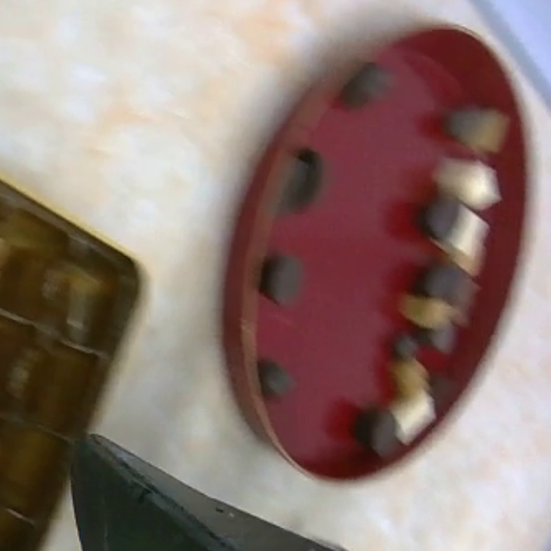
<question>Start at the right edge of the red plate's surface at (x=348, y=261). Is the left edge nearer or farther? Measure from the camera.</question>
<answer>Nearer</answer>
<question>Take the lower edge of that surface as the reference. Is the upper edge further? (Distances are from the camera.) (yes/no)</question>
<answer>No</answer>
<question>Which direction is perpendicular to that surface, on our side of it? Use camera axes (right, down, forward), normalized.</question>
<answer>x=0.81, y=0.14, z=-0.57</answer>
